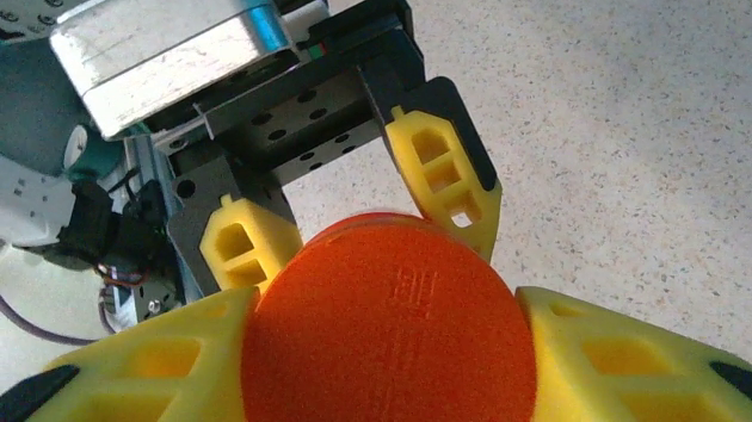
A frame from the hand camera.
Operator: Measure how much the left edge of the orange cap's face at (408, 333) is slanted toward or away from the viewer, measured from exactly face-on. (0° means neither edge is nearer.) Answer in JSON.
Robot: {"direction": "toward", "degrees": 6}
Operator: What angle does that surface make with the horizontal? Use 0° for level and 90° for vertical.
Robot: 36 deg
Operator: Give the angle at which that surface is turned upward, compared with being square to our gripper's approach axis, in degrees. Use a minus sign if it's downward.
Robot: 41
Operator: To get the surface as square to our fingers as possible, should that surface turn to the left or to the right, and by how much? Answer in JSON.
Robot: {"turn": "left", "degrees": 4}
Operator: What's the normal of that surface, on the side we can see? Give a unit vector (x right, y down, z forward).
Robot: [0.03, -0.12, -0.99]
